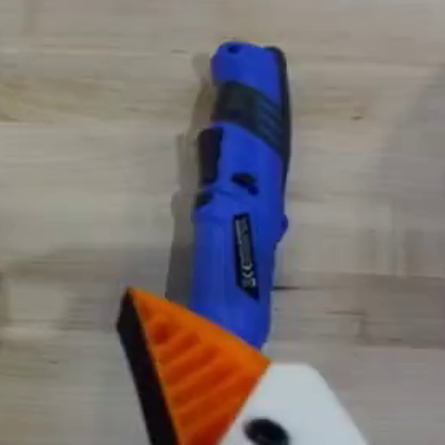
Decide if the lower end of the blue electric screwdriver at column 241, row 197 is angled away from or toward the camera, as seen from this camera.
toward
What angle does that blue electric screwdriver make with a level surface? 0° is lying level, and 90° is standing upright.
4°
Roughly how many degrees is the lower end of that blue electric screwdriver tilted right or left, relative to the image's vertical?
left by 6°
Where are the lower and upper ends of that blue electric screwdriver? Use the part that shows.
column 226, row 343 and column 256, row 39
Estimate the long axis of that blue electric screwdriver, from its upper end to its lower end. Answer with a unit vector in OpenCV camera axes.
(-0.07, 0.97, -0.24)
